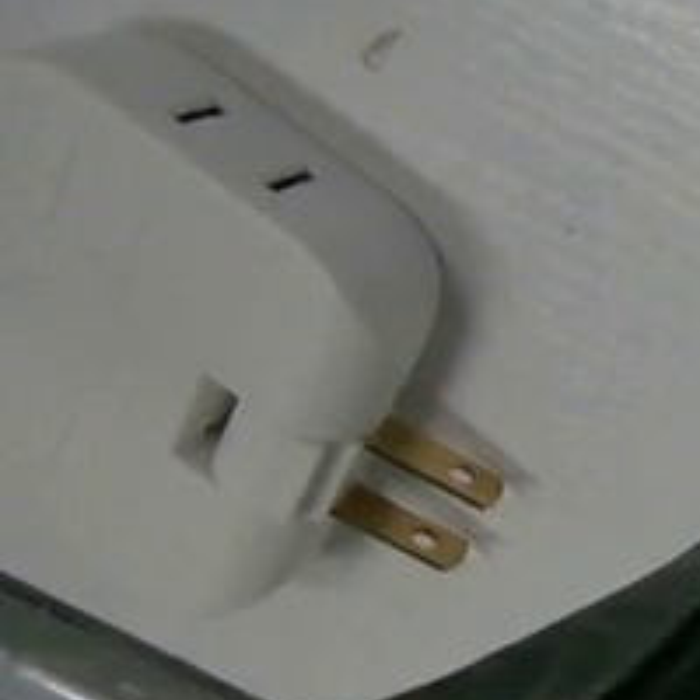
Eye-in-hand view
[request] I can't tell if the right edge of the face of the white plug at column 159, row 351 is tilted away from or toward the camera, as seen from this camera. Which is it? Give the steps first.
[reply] Normal (right, down, forward): x=-0.62, y=0.39, z=-0.68
Result: Toward the camera.
